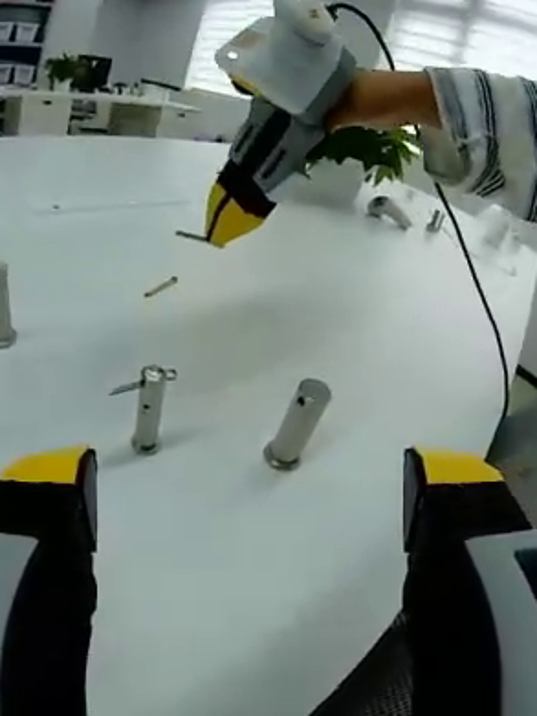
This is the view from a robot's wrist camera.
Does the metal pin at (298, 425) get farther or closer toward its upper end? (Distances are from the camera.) Closer.
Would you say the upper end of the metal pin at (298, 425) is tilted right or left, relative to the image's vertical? Right.
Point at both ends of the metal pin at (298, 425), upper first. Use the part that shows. (320, 381) and (274, 468)
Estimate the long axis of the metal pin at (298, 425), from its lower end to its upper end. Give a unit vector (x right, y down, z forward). [0.28, -0.76, -0.59]
